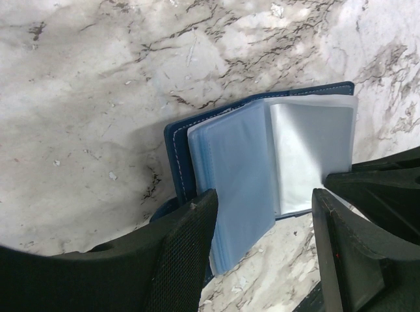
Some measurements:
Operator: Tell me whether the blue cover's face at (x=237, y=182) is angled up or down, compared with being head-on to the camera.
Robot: down
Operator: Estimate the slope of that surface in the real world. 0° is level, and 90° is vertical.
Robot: 13 degrees
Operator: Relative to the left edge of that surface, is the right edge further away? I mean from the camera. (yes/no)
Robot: yes
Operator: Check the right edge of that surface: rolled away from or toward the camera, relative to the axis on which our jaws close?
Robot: away
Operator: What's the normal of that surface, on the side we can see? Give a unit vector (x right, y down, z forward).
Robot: [0.68, 0.15, -0.71]
